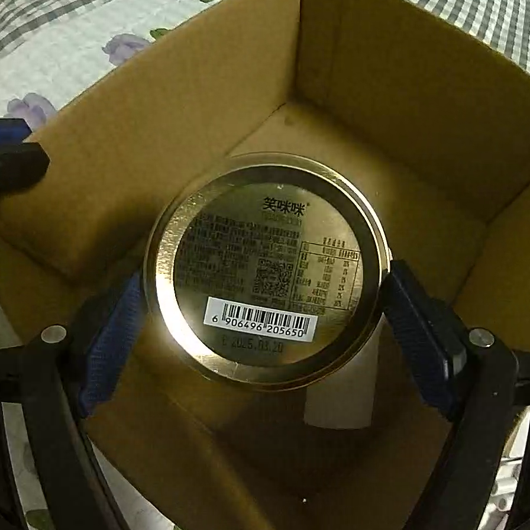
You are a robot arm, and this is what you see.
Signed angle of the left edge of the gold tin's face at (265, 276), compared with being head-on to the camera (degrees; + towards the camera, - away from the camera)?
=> 2
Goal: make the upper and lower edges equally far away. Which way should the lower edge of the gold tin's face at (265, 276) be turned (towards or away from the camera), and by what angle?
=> turn it 5° towards the camera
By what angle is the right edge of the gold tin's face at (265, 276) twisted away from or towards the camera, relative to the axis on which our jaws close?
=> 2° away
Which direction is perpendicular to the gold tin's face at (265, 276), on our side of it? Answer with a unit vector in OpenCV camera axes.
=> x=0.04, y=0.06, z=-1.00
